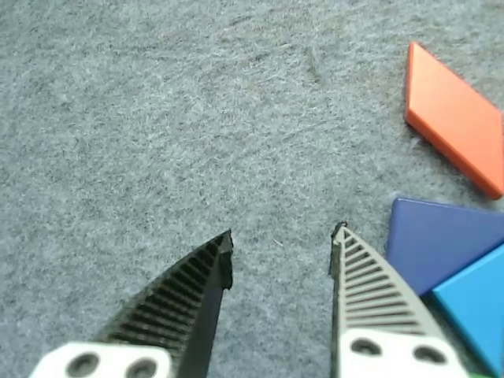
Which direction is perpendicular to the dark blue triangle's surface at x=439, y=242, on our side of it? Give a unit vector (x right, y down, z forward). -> x=-0.20, y=-0.24, z=-0.95
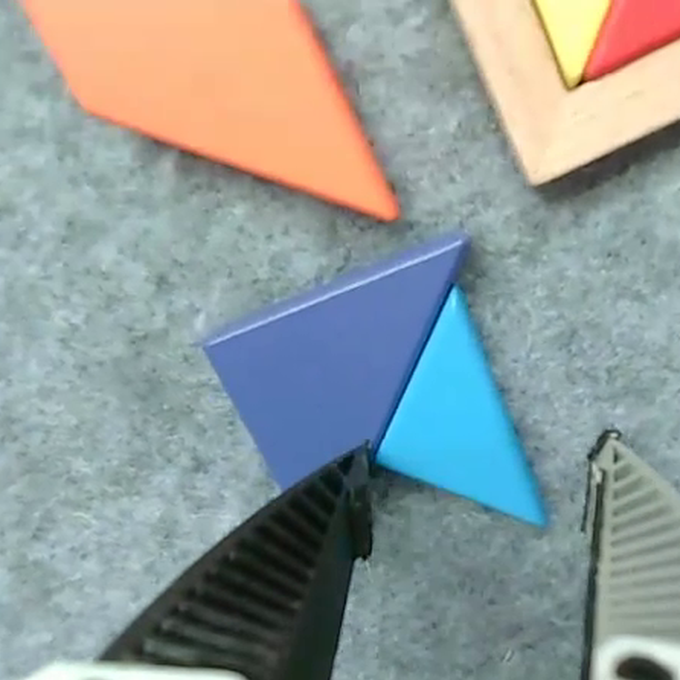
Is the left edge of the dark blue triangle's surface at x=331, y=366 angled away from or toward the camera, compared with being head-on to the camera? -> away
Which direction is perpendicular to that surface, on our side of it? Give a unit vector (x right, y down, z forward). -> x=-0.13, y=0.33, z=-0.94
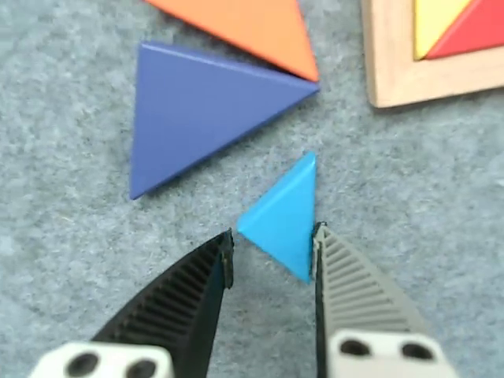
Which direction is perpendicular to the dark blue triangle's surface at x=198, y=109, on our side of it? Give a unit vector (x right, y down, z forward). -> x=-0.03, y=0.47, z=-0.88
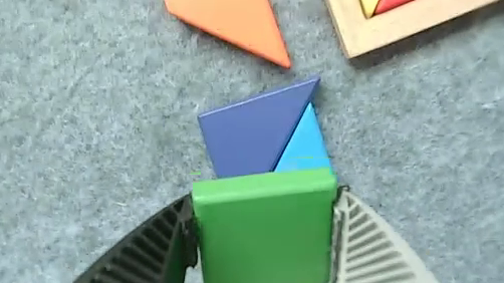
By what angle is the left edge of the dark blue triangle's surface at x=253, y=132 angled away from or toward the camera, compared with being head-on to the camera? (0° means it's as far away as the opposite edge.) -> away by 4 deg
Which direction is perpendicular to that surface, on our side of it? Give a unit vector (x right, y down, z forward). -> x=-0.08, y=0.14, z=-0.99
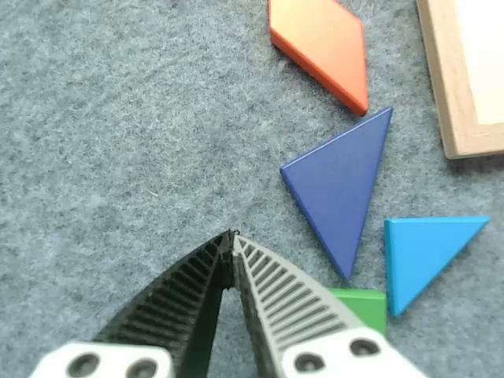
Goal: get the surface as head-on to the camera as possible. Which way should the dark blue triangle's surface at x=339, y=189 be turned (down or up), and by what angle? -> turn it down by 6 deg
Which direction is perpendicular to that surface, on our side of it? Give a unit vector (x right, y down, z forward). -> x=-0.06, y=-0.10, z=-0.99
